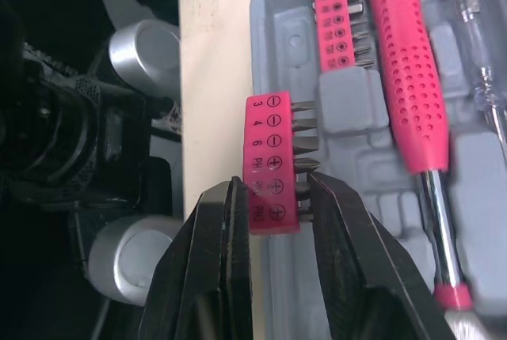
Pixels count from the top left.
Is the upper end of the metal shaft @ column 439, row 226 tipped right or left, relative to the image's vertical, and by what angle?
11° left
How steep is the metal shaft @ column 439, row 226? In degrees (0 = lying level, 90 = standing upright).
1°
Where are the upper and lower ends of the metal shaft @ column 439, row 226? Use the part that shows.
column 428, row 171 and column 450, row 285
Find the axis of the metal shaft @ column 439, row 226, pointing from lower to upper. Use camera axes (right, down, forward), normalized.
x=-0.04, y=-0.98, z=0.21
